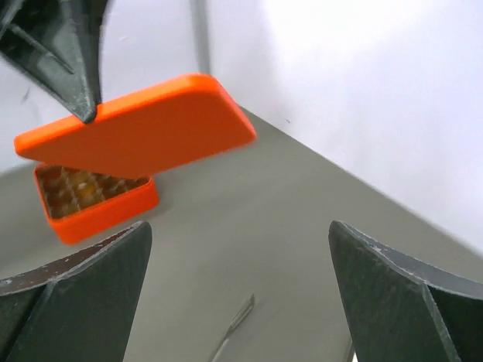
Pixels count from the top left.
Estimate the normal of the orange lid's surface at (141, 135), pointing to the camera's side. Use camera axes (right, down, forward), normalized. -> (0.17, 0.95, -0.26)
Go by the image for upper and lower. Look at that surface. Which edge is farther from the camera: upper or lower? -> Lower.
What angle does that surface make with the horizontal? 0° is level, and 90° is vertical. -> 57°.
